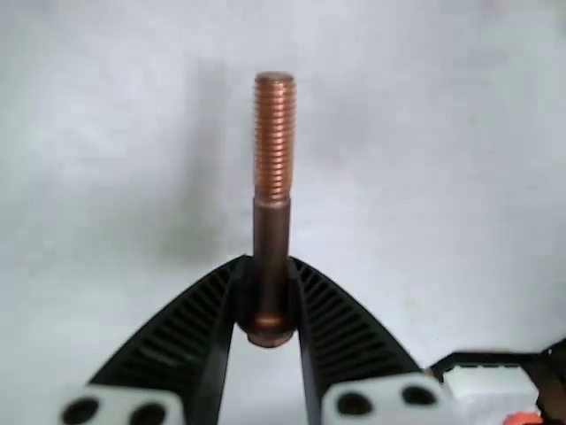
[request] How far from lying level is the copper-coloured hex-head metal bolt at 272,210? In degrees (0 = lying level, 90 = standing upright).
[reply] 11 degrees
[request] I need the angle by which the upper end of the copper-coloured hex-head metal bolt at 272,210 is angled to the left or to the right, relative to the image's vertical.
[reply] 1 degree to the right
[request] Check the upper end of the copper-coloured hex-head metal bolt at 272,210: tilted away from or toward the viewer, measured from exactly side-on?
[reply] Toward the viewer
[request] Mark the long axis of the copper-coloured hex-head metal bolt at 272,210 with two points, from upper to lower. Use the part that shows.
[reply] 275,72 and 269,347
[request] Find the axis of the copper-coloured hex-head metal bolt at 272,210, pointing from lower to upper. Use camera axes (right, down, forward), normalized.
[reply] (0.03, -0.89, -0.45)
